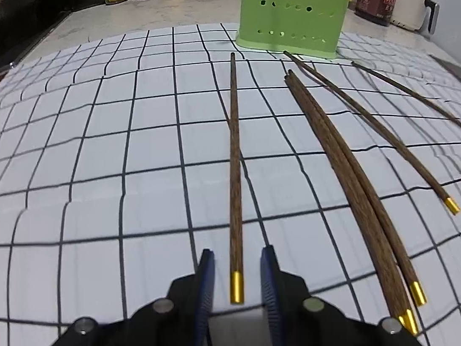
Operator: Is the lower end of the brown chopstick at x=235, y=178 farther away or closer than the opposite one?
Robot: Closer
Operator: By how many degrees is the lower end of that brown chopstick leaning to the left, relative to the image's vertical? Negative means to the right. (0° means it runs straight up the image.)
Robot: -1
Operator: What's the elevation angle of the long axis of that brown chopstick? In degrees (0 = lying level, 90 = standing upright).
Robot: 1°
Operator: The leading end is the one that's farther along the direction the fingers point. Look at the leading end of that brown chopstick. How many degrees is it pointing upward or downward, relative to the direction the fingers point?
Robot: Up by 38°
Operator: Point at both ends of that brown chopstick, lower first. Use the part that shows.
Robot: x=237, y=304 and x=232, y=52
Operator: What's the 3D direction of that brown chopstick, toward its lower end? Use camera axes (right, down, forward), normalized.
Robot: [0.00, 0.75, -0.66]
